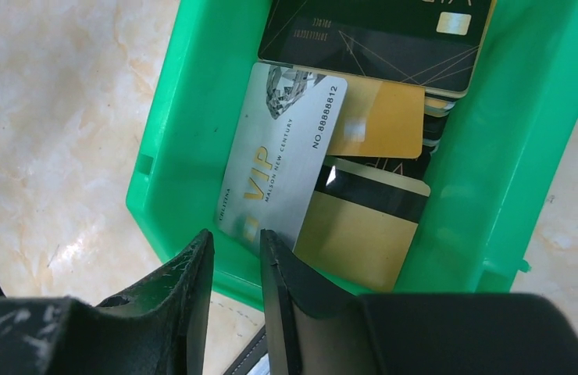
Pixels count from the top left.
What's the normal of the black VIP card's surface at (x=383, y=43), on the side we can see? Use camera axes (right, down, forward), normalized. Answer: (-0.15, -0.07, -0.99)
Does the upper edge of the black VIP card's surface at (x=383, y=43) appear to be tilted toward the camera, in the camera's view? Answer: No.
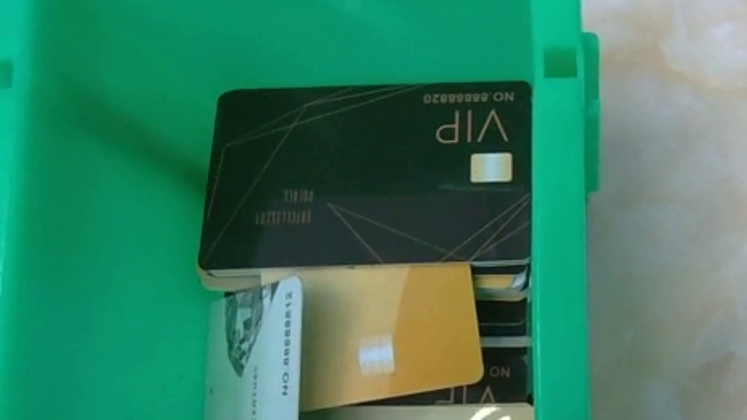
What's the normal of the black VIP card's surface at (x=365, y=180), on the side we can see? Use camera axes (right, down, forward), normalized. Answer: (-0.30, -0.35, -0.89)
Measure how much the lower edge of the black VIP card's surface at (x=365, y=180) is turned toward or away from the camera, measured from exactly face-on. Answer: 24° toward.
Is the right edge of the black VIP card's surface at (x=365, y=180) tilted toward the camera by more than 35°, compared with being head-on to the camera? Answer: No.
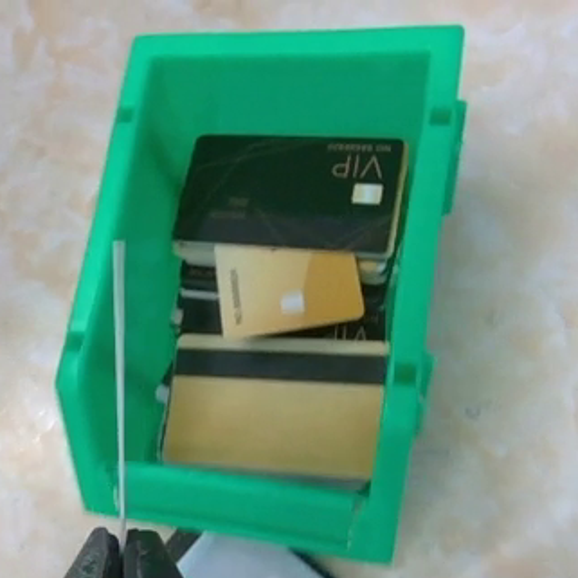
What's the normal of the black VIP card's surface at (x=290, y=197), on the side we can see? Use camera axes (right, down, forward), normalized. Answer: (-0.08, -0.46, -0.89)
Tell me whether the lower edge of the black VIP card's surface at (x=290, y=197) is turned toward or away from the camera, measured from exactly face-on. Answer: Toward.
